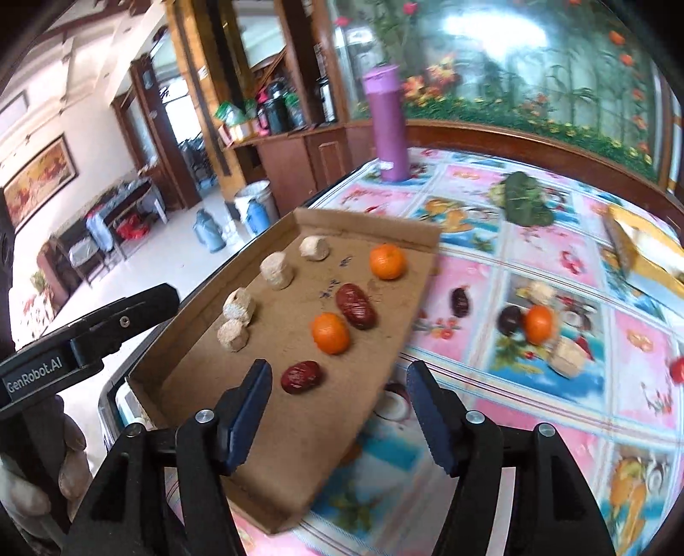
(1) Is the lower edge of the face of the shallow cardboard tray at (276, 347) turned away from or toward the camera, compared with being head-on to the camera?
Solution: toward the camera
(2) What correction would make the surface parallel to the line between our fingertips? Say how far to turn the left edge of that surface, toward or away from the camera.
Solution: turn it toward the camera by 11°
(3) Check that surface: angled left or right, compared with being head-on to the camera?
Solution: left
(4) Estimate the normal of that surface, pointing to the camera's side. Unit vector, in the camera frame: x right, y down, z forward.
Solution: x=-0.18, y=-0.74, z=-0.65
